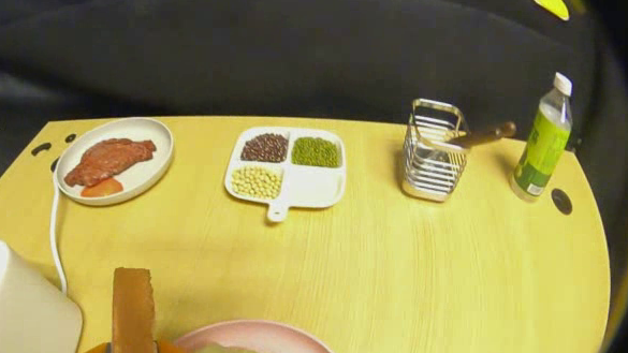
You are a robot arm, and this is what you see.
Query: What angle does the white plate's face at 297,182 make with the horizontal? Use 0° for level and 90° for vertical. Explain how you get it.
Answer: Normal (right, down, forward): (0.06, -0.71, -0.70)
Up: (0.04, -0.74, -0.67)
Result: 3°
